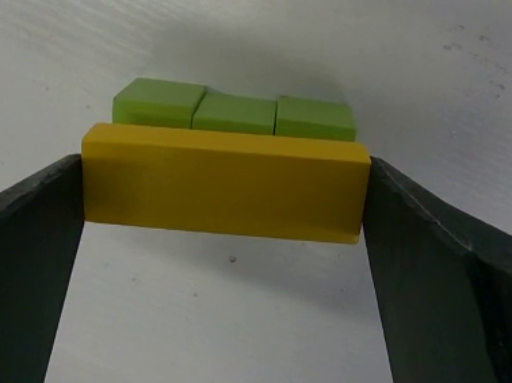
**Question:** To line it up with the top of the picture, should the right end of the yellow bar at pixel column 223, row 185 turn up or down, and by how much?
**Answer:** Turn it 6° up

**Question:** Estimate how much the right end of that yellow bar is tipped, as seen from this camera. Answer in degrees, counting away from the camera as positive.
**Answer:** -6

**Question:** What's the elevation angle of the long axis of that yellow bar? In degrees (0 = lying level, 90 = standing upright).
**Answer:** 0°

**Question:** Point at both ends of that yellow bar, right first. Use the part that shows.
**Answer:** column 367, row 199 and column 78, row 170

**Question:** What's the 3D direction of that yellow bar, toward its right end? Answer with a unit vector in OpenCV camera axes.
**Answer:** [0.99, 0.10, -0.04]

